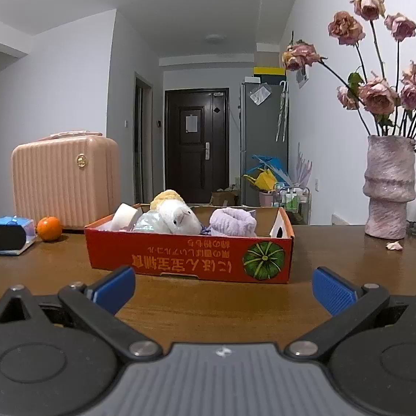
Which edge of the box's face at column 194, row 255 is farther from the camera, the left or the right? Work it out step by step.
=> Normal (right, down, forward): (-0.18, 0.25, -0.95)
Result: left
